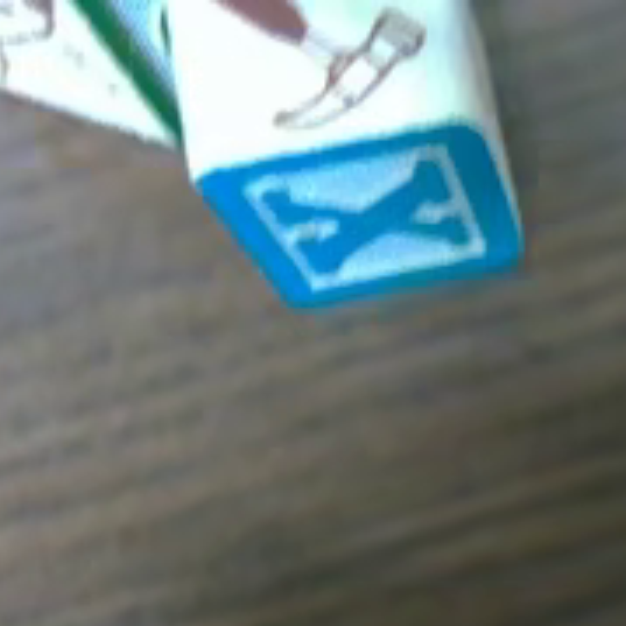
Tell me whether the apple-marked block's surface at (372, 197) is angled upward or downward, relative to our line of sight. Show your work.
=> Normal (right, down, forward): (0.09, 0.85, -0.53)
Result: down
